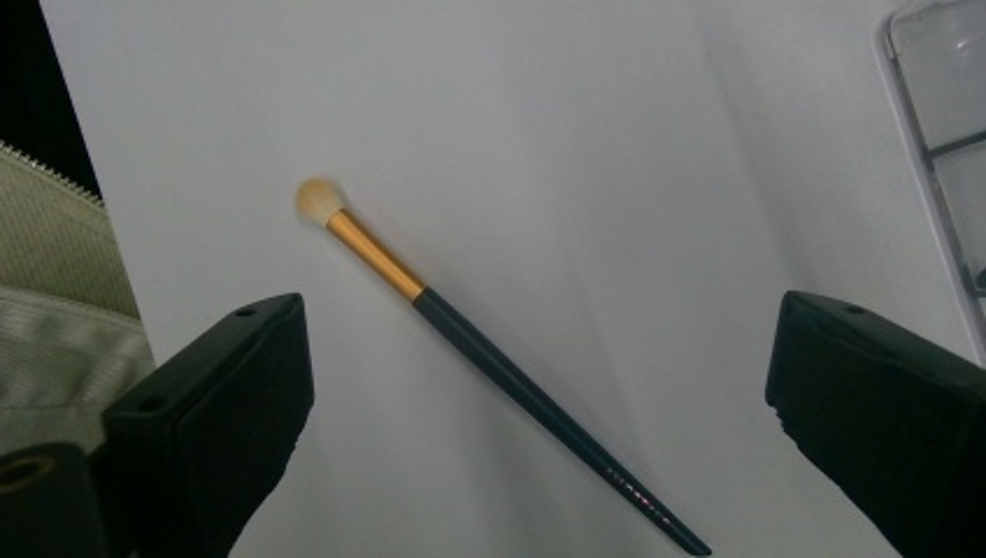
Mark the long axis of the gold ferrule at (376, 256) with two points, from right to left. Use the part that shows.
(418, 295) and (333, 215)

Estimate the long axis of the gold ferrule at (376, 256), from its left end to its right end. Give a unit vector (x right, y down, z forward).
x=0.74, y=0.68, z=-0.04

